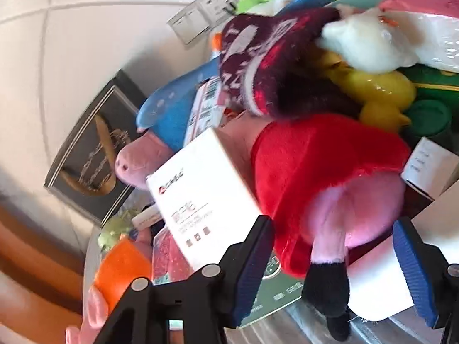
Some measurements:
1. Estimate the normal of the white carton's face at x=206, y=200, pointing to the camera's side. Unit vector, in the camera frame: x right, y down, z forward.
[-0.37, -0.07, -0.92]
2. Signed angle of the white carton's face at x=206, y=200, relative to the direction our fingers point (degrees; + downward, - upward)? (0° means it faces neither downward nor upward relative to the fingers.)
-23
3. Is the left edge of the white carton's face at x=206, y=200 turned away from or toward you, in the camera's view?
away from me
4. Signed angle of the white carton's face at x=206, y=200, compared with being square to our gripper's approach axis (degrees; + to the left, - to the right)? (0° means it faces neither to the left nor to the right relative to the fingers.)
0
